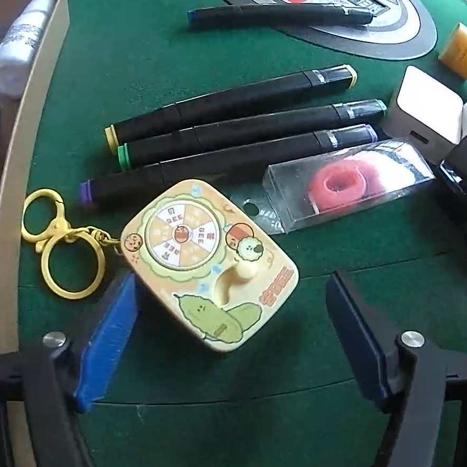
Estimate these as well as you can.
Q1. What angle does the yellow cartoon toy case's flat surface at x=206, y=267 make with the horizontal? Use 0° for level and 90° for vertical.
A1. 1°

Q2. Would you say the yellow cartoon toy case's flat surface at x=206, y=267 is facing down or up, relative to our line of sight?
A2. Up

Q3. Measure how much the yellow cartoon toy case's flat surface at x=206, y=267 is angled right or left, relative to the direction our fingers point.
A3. Right by 4°

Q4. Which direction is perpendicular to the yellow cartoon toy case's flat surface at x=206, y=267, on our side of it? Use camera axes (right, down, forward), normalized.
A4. (0.06, -0.34, -0.94)

